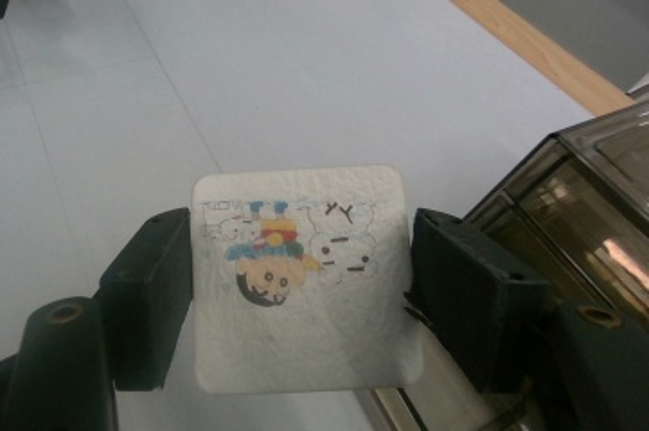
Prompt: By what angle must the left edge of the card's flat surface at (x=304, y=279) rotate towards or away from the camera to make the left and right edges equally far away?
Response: turn it away from the camera by 3°

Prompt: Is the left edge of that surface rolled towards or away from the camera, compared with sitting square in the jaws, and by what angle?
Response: away by 3°

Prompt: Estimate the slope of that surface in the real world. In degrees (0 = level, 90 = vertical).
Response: 25°

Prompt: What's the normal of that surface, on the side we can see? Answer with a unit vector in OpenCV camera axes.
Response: (0.10, -0.16, -0.98)

